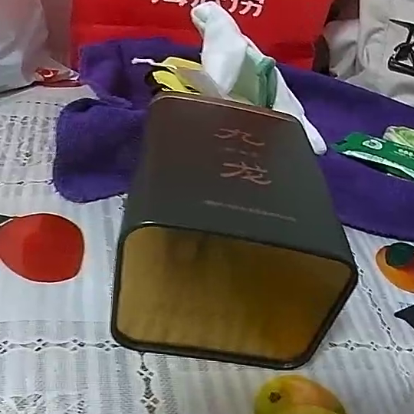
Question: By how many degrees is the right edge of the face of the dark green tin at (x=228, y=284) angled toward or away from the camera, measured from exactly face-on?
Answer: Away by 2 degrees.

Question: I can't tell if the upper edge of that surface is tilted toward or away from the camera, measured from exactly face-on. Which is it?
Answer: Toward.

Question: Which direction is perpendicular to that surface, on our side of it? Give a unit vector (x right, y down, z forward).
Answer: [0.00, 0.56, -0.83]

